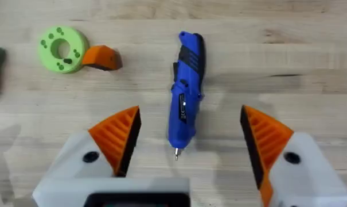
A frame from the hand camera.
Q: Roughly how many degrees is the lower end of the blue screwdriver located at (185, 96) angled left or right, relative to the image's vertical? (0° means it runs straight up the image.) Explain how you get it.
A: Ends: lower (177, 160); upper (194, 33)
Result: Left by 8°.
